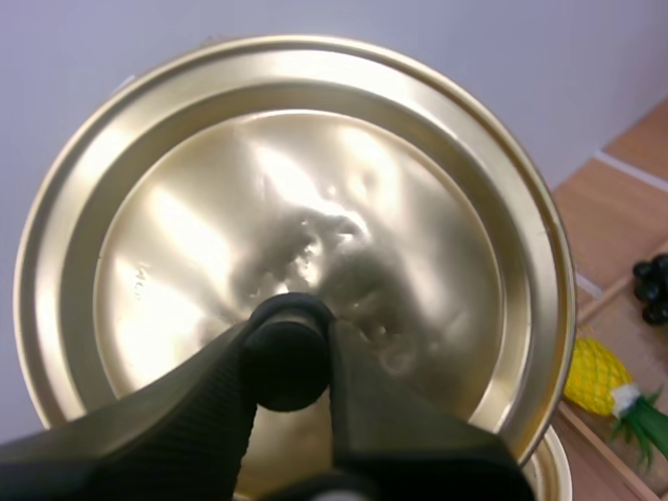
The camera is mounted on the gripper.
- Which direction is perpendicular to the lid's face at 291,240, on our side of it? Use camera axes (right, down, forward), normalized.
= (0.01, 0.05, -1.00)
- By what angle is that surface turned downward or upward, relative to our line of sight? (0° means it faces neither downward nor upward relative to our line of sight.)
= 1° down
